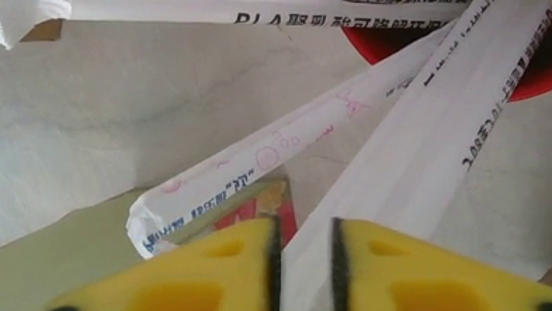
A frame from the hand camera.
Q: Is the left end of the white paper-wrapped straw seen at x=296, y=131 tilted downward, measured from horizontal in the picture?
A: Yes.
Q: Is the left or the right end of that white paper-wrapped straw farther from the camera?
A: Right.
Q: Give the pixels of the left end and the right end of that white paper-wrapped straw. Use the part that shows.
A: x=127, y=232 and x=455, y=35
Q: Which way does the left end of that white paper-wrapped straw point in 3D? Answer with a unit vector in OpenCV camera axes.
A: x=-0.77, y=0.47, z=-0.44
